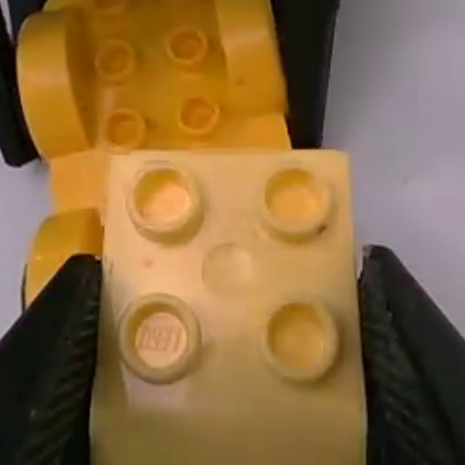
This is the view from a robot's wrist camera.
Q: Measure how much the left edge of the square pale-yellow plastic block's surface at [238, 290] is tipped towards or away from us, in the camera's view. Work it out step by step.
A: Normal (right, down, forward): (0.02, -0.23, -0.97)
Result: towards by 1 deg
